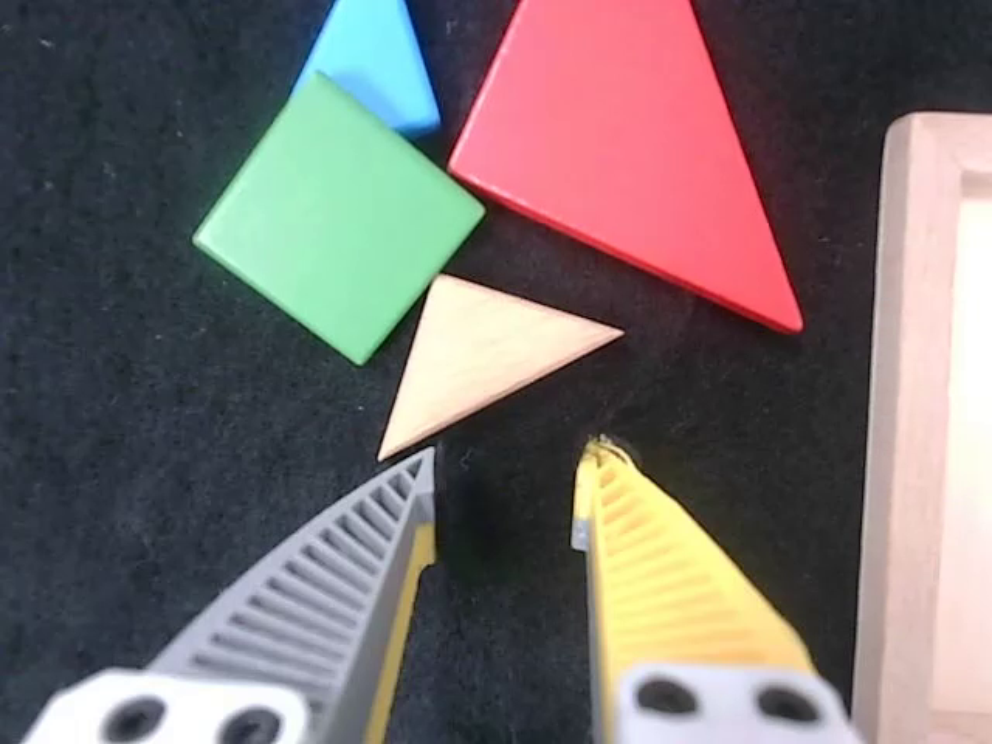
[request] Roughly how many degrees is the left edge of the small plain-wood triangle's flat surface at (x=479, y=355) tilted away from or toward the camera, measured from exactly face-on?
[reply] 0 deg
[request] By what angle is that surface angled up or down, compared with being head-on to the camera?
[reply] Down by 2 deg
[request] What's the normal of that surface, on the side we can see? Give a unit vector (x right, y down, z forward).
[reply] x=0.02, y=0.05, z=-1.00
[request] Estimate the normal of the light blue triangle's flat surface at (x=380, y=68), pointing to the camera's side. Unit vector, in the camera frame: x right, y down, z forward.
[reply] x=0.02, y=0.11, z=-0.99
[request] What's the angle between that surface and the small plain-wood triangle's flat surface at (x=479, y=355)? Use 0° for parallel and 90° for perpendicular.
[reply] 3 deg
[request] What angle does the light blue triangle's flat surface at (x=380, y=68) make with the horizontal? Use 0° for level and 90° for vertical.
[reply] 3 deg
